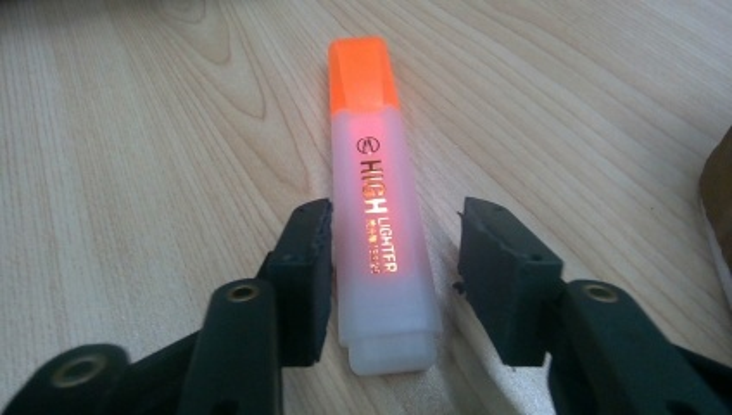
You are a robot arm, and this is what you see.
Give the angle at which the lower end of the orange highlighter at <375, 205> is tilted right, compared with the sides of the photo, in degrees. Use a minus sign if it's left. 7
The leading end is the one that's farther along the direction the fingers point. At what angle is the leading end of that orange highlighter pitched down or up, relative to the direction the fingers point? up by 41 degrees
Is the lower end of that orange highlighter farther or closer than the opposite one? closer
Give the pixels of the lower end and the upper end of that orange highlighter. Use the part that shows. <396, 372> and <353, 38>
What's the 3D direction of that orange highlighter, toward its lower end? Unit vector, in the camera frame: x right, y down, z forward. [0.10, 0.86, -0.51]
